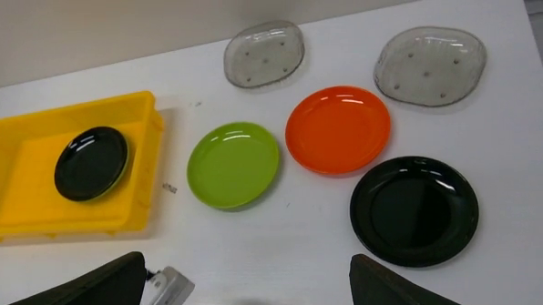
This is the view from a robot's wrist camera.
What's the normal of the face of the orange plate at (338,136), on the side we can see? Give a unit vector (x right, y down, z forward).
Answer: x=-0.27, y=-0.51, z=-0.82
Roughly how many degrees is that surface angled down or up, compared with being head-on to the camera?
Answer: 33° up.
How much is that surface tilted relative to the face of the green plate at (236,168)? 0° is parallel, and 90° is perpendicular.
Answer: 0°.
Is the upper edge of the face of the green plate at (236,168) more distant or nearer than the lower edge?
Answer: More distant.
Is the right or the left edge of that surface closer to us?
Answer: The right edge.
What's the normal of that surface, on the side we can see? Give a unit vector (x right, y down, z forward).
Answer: x=-0.26, y=-0.51, z=-0.82
